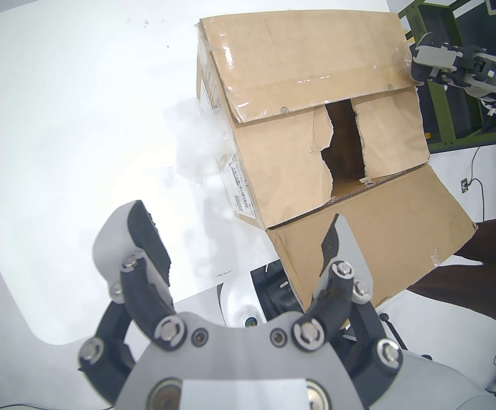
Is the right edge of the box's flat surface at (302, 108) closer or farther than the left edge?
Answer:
Farther.
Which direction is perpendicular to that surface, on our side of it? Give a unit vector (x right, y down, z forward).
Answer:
(0.31, 0.07, -0.95)
